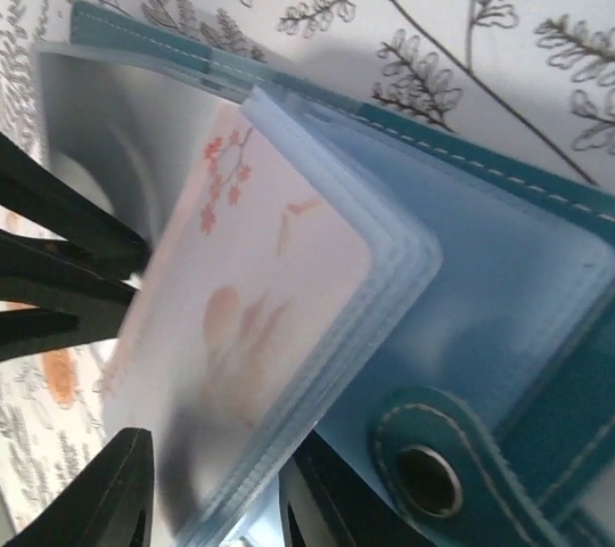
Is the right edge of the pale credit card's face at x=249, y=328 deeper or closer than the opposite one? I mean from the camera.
closer
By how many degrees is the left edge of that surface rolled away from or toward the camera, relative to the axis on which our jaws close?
50° away from the camera
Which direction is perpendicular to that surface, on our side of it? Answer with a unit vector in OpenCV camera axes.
(-0.65, -0.07, -0.75)
